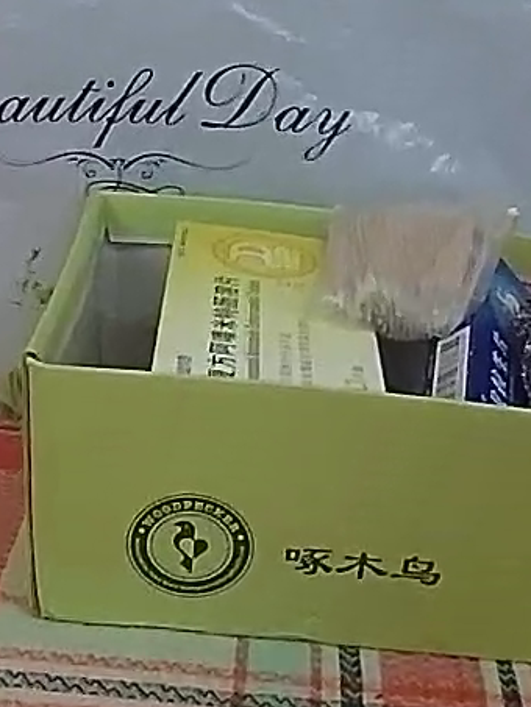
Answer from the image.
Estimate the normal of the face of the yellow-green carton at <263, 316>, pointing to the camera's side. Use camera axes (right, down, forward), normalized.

(0.12, -0.87, -0.47)

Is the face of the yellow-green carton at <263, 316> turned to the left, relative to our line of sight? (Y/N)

N

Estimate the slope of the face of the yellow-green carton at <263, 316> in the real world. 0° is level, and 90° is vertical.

5°

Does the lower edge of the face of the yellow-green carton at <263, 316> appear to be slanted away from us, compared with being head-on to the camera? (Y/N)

N

